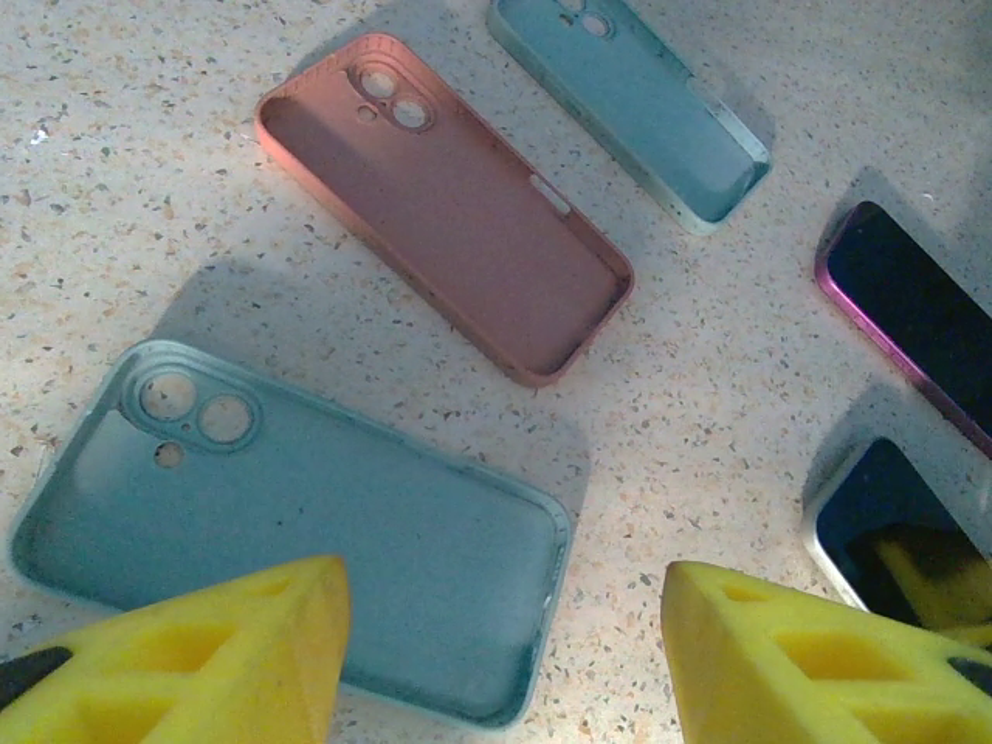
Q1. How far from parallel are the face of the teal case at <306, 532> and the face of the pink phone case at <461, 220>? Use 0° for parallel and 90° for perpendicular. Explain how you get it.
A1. Normal (right, down, forward): (0.33, -0.33, -0.88)
Other normal: (0.33, -0.32, -0.89)
Result: 1 degree

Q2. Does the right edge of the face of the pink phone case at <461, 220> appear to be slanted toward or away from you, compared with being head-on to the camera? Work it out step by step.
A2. Normal (right, down, forward): (0.33, -0.32, -0.89)
Result: Away

